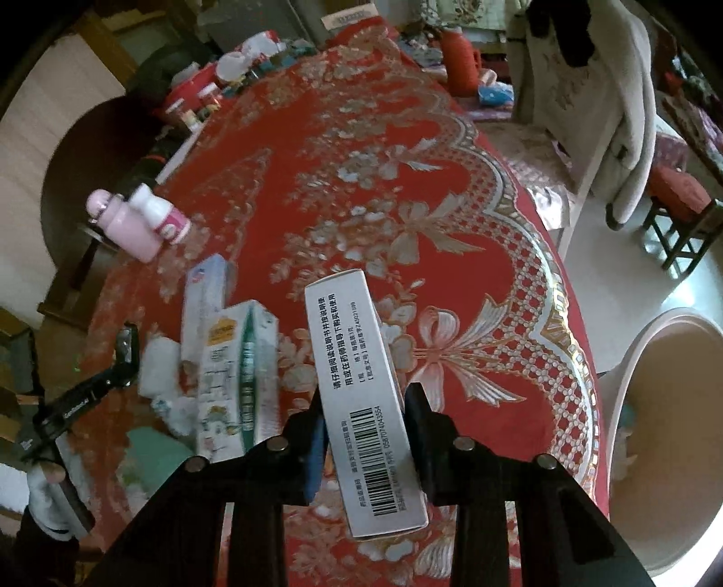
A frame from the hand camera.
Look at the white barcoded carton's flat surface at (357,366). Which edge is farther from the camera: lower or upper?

Upper.

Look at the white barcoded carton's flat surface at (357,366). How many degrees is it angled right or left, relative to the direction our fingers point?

14° left.

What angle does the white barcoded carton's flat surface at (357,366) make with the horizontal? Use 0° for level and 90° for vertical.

8°.

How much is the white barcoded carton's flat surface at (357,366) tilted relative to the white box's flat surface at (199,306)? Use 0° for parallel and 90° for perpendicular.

8°.

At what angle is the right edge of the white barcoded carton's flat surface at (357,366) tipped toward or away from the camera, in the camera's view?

12° toward.

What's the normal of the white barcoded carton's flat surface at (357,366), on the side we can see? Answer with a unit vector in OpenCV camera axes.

[-0.19, -0.47, -0.86]

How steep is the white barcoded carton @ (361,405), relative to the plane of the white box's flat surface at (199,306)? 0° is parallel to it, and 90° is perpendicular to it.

2°.

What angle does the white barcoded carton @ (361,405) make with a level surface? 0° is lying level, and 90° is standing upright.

2°.

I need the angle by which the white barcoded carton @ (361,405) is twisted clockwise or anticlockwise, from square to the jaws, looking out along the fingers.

14° anticlockwise.

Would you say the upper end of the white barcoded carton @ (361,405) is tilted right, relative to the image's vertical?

No.

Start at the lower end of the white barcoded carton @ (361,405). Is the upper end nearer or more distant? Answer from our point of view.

More distant.

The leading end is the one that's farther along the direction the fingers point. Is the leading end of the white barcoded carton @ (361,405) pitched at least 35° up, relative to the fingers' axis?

Yes.

